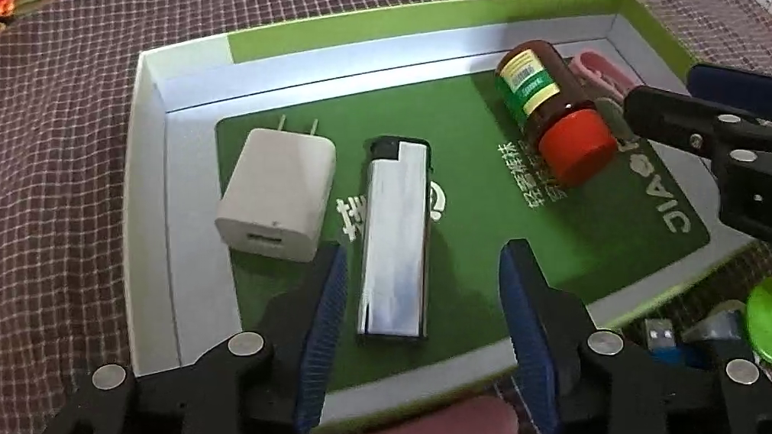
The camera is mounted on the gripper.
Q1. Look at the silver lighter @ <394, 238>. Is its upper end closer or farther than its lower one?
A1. farther

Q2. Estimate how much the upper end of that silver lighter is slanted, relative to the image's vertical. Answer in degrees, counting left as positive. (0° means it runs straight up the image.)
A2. -1

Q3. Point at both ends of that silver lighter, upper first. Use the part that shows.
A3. <395, 137> and <393, 339>

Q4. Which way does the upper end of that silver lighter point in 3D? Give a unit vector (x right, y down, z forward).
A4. [0.02, -0.87, 0.49]

